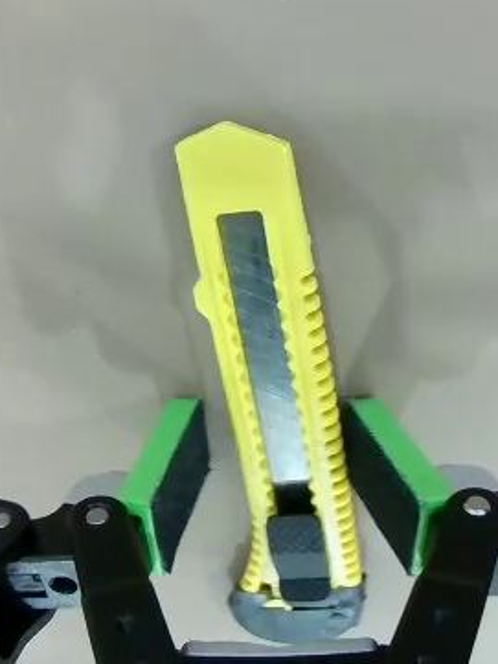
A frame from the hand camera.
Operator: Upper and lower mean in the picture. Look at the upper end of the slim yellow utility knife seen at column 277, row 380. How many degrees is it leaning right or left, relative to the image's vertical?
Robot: left by 9 degrees
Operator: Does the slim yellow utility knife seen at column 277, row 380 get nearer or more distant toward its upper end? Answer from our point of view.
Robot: nearer
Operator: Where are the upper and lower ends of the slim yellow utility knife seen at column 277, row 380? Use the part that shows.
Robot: column 237, row 121 and column 319, row 638
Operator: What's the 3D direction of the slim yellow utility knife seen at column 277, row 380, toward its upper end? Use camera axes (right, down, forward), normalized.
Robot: x=-0.15, y=-0.91, z=-0.37
